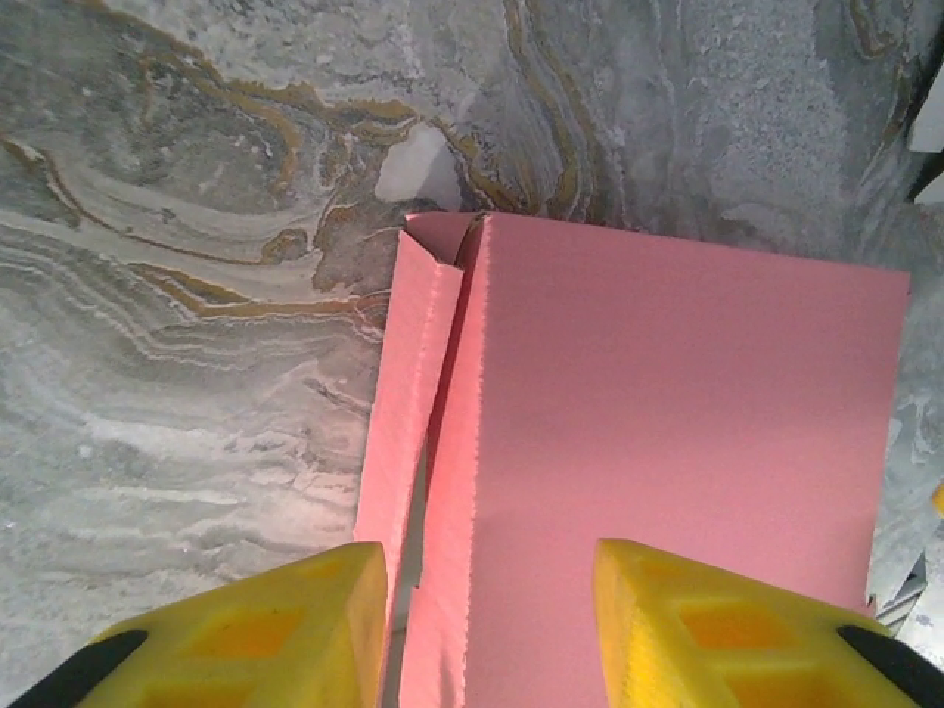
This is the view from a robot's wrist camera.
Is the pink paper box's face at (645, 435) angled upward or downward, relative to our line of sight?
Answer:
down
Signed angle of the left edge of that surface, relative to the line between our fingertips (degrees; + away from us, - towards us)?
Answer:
-34
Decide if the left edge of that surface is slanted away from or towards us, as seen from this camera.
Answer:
towards
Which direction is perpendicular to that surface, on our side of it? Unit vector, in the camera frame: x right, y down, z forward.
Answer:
(0.53, 0.13, -0.84)
